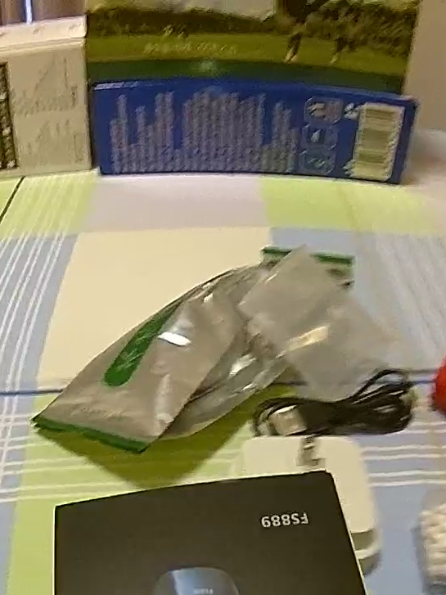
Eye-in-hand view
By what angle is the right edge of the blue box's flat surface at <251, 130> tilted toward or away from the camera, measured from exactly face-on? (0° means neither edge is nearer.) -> away by 5°
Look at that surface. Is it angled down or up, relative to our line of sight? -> down
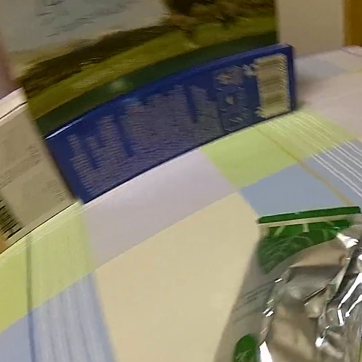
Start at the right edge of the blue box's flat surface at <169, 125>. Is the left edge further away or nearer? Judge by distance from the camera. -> nearer
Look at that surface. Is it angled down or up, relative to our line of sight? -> down
